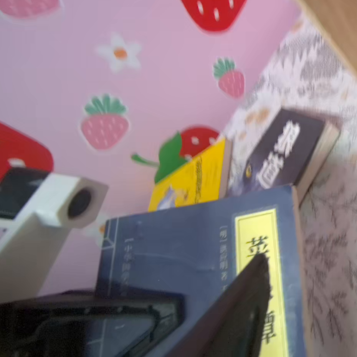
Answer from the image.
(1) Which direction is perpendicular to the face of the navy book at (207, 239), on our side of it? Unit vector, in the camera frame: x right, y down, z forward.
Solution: [-0.55, -0.24, -0.80]
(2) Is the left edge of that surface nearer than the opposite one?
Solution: no
